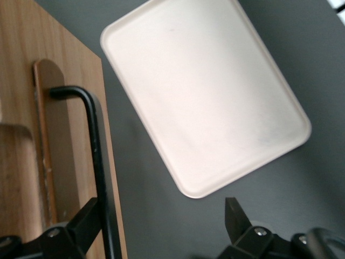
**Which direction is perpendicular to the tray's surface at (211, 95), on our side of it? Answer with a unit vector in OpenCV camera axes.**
(-0.10, -0.01, -1.00)

